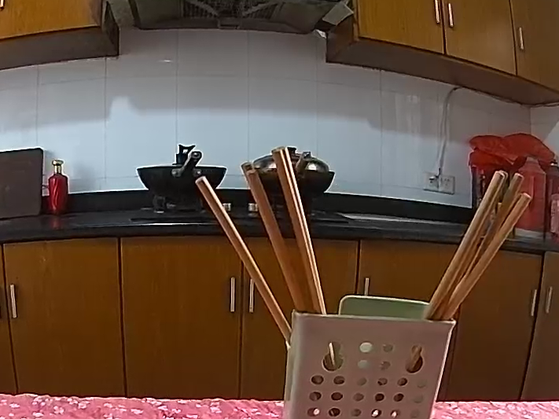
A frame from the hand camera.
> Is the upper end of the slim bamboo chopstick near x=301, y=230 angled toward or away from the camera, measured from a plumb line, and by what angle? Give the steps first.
Ends: upper x=278, y=147; lower x=321, y=314
Axis, lower to upper (right, down, forward): x=-0.25, y=-0.92, z=-0.32
Up: x=0.05, y=-1.00, z=-0.04
Result: Toward the camera by 18 degrees
